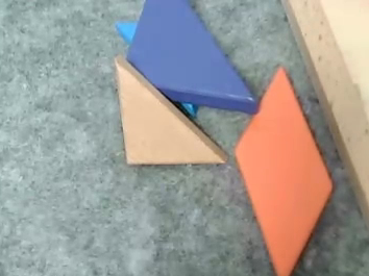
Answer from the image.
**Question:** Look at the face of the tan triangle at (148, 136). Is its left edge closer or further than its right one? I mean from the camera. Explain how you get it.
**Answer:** Normal (right, down, forward): [-0.13, -0.08, -0.99]
Result: Further

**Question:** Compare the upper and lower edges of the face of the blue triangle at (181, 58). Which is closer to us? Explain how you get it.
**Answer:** Normal (right, down, forward): [-0.04, -0.47, -0.88]
Result: The lower edge

